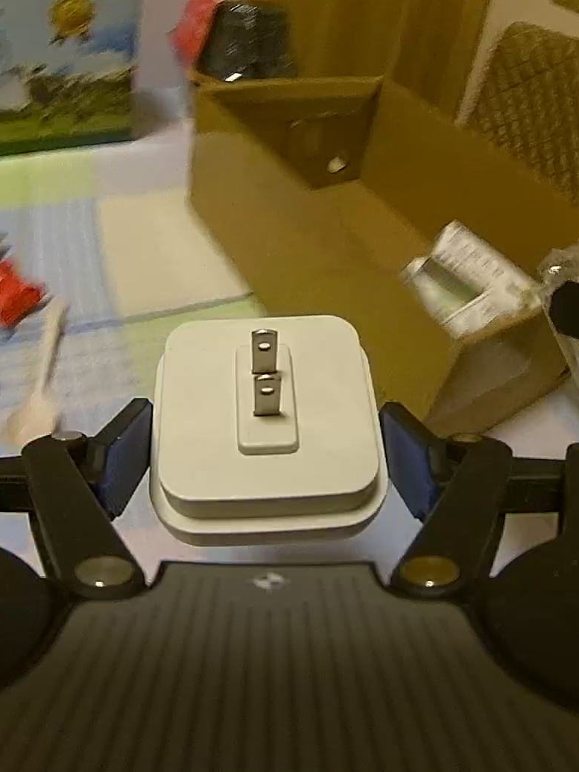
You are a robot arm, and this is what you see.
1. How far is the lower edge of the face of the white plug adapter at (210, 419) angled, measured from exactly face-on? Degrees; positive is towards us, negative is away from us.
32
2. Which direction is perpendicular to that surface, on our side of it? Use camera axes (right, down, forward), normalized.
(0.02, -0.57, -0.82)
